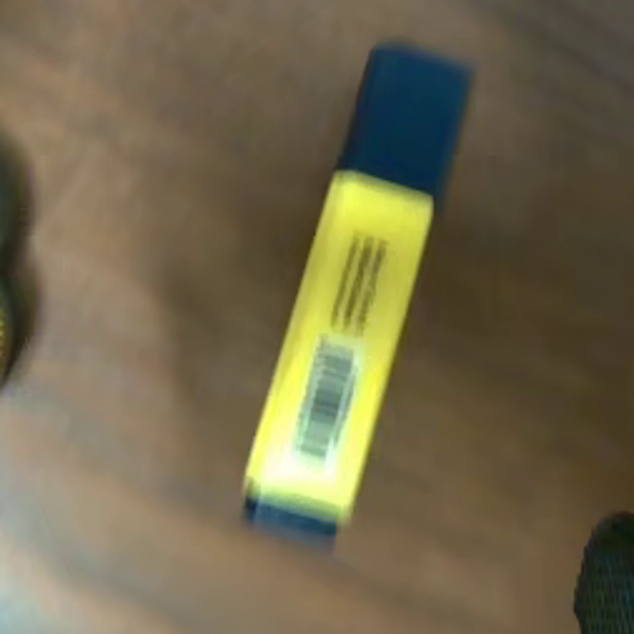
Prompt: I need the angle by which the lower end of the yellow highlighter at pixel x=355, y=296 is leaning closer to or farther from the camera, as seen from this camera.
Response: Closer by 7 degrees

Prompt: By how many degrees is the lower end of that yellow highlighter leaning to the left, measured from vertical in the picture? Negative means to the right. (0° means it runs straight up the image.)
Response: 16

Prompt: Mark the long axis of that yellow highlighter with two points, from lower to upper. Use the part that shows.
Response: x=286, y=536 and x=425, y=50

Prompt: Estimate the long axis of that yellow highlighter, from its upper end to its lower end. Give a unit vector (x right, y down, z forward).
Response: (-0.28, 0.96, -0.07)

